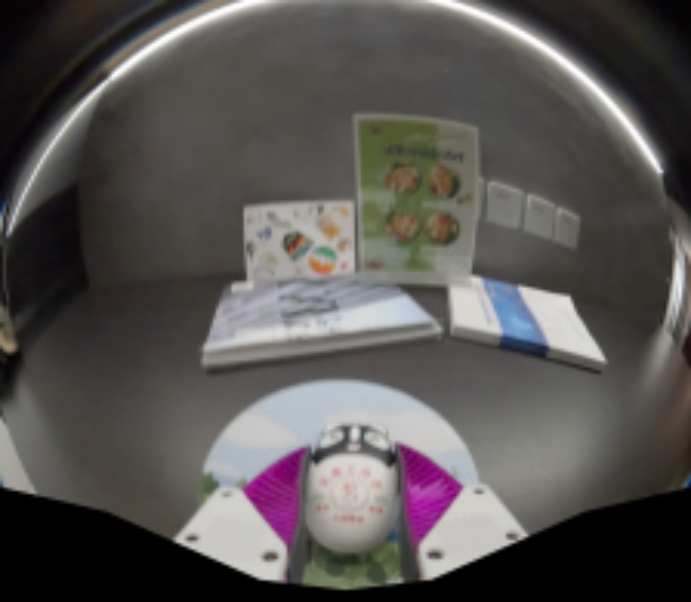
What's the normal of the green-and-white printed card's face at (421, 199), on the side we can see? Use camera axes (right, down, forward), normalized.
(-0.08, 0.42, -0.90)
